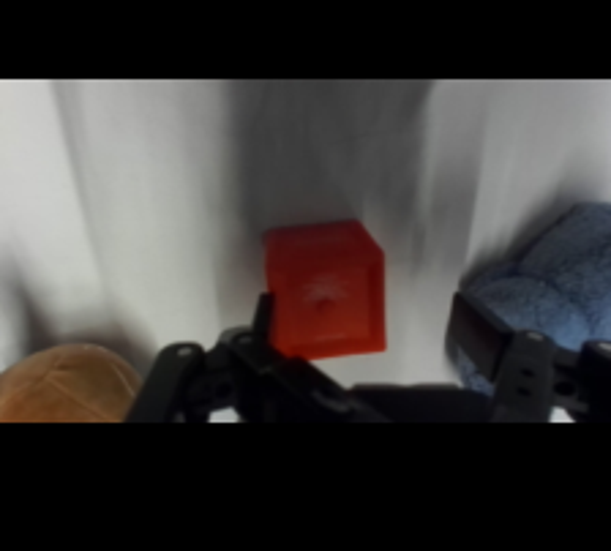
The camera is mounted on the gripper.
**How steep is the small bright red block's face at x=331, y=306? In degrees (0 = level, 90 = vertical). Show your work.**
Normal (right, down, forward): [0.06, 0.41, -0.91]
Up: [0.05, 0.41, -0.91]
Result: 1 degree

